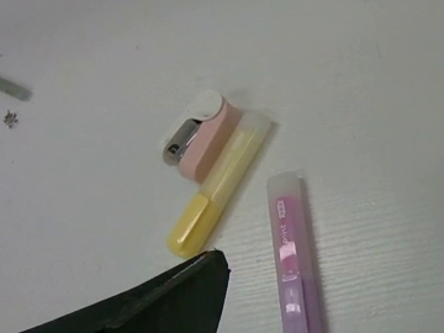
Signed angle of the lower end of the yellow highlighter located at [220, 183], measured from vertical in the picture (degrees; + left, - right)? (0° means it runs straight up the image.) 31
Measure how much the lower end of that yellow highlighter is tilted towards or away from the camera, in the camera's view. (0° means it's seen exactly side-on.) Towards by 8°
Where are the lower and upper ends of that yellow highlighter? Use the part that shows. [177, 255] and [262, 115]
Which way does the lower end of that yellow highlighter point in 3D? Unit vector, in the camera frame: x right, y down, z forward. (-0.50, 0.85, -0.16)
